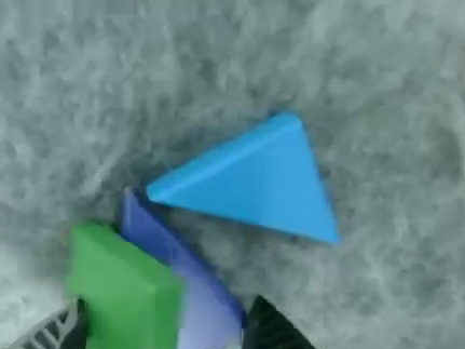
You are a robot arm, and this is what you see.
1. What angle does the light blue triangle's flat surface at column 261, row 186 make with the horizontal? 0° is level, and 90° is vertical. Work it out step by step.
Normal (right, down, forward): x=0.20, y=0.34, z=-0.92
Up: x=0.18, y=0.30, z=-0.94
Result: 3°
